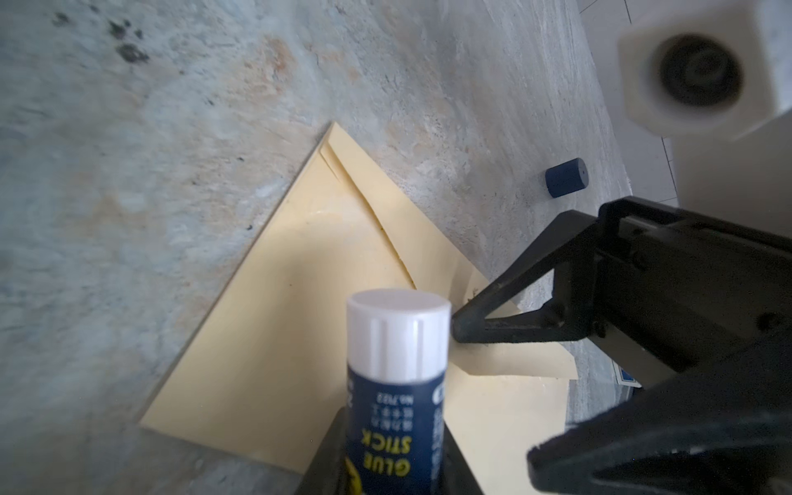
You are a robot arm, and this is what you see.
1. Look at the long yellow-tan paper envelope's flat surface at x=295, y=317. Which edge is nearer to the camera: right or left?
left
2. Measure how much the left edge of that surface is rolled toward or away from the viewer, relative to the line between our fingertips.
35° toward
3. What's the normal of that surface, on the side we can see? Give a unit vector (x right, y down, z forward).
x=0.63, y=-0.20, z=-0.75
